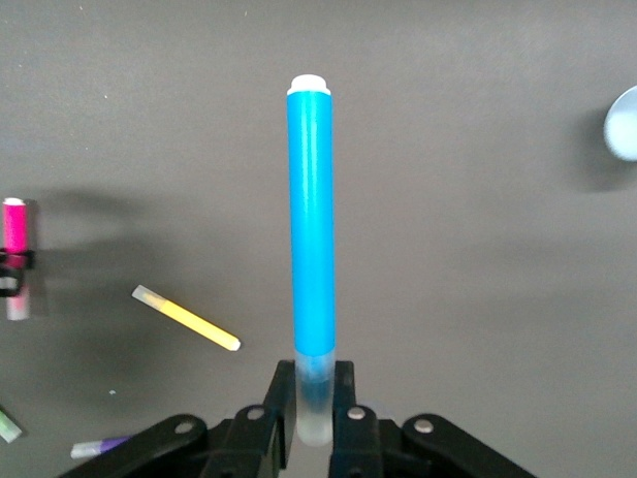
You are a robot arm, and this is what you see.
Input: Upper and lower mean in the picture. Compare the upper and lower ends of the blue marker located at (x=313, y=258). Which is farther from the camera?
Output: Lower.
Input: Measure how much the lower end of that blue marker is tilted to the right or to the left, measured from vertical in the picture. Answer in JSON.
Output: {"direction": "right", "degrees": 1}
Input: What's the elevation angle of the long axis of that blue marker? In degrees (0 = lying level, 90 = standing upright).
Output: 0°.
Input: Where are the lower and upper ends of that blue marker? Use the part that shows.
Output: (x=317, y=444) and (x=309, y=74)
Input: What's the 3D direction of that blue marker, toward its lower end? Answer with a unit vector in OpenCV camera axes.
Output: [0.02, 0.98, 0.21]
